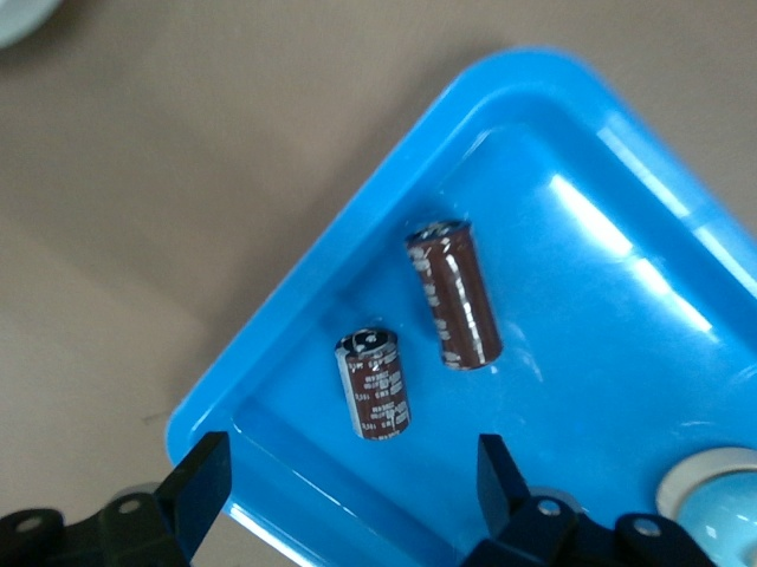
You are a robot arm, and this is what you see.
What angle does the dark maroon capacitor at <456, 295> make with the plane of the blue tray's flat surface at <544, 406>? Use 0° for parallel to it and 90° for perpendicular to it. 2 degrees
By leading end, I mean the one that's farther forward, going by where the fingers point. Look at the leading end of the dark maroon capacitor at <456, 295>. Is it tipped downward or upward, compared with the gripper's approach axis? down
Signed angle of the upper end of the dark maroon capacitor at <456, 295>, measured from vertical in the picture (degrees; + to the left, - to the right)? 17
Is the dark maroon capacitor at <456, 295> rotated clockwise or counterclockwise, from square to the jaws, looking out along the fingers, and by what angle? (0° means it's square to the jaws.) CCW by 18 degrees
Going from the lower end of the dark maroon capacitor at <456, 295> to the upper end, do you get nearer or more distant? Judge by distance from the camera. nearer
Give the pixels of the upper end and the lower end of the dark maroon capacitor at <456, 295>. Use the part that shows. <434, 223> and <477, 367>
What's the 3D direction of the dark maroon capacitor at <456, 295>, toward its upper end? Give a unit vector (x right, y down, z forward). (-0.32, -0.88, -0.34)
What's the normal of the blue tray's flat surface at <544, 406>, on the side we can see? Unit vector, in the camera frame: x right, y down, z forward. (-0.09, 0.35, -0.93)
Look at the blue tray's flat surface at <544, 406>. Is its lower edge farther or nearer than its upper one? farther
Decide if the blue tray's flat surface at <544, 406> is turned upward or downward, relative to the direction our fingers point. down
